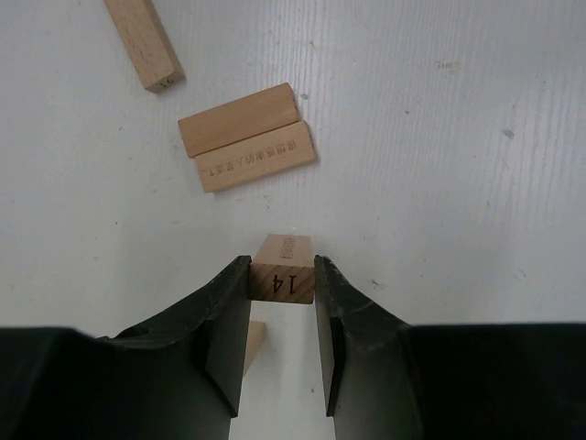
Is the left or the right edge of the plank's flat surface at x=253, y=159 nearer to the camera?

the right edge

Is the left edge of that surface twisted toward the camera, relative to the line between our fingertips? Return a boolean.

false

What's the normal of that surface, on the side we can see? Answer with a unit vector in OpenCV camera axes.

(-0.16, 0.12, -0.98)

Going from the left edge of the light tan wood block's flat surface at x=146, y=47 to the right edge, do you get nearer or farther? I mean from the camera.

nearer

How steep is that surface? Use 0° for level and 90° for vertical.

1°

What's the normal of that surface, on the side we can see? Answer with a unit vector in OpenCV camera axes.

(-0.16, 0.09, -0.98)

